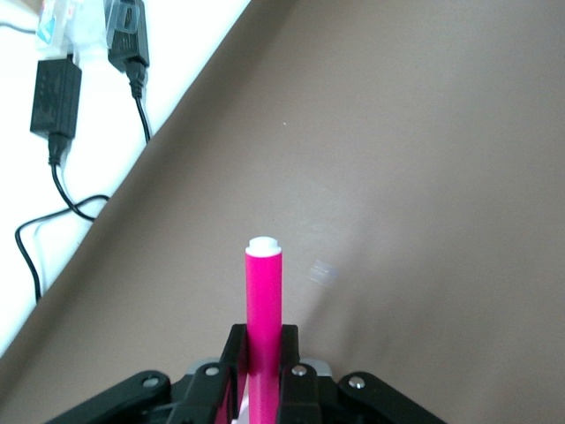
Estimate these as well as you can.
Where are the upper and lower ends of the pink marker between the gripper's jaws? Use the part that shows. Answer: column 264, row 237 and column 263, row 423
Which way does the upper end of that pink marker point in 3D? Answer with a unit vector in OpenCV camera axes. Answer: (0.02, -0.98, -0.19)
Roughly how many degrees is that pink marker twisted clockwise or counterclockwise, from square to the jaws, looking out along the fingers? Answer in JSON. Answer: {"direction": "clockwise", "degrees": 2}
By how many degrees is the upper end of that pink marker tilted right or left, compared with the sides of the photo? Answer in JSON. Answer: {"direction": "none", "degrees": 0}
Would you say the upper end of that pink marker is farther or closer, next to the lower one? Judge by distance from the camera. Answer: Closer
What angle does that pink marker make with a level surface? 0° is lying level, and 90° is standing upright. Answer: 20°
